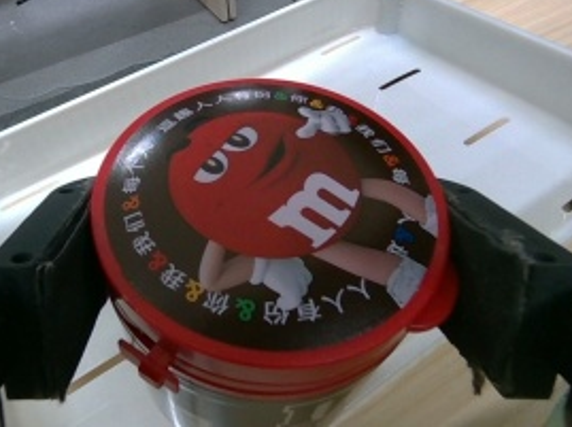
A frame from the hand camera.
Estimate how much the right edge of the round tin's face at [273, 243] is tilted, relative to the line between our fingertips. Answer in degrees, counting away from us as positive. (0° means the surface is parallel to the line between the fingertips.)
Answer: 1
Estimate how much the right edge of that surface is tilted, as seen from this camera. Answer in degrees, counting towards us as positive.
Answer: -8
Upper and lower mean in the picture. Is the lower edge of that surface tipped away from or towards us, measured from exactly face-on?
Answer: towards
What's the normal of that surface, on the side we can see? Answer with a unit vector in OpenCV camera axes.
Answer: x=0.14, y=-0.54, z=-0.83
